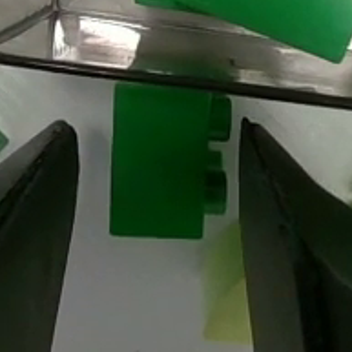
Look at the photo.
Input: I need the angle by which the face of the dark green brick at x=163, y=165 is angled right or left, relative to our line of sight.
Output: 1° left
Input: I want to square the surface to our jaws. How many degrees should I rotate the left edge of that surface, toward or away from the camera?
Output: turn it 1° away from the camera
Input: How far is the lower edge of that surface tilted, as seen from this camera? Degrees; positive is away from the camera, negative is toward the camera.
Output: 17
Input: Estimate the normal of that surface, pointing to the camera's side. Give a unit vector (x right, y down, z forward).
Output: [0.00, 0.31, -0.95]
